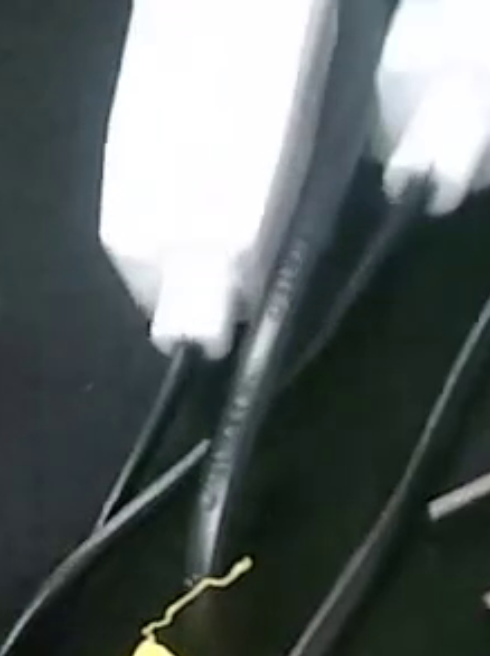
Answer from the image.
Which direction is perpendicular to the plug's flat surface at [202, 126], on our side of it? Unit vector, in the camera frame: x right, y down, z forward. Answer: x=0.02, y=-0.25, z=-0.97
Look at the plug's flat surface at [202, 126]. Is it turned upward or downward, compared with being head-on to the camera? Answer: up
